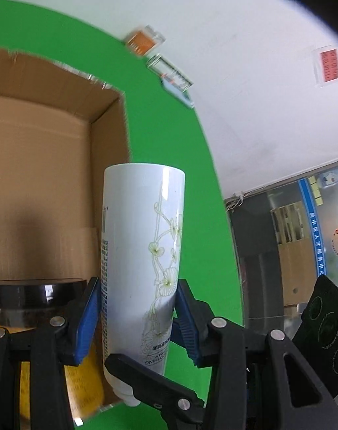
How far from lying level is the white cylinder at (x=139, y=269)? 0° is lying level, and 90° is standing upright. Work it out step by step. Ends: lower (x=134, y=373); upper (x=144, y=163)
Axis, upper to lower (right, down, forward): (-0.05, 1.00, -0.02)
Up: (0.77, -0.27, -0.58)
Result: 17 degrees
